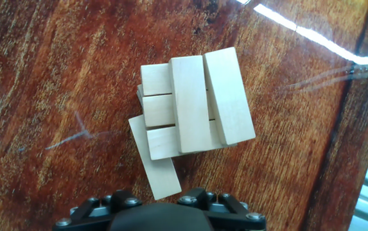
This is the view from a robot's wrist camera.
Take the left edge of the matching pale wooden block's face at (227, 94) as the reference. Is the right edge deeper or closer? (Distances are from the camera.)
deeper
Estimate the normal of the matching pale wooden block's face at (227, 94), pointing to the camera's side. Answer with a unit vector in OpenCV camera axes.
[0.18, 0.01, -0.98]
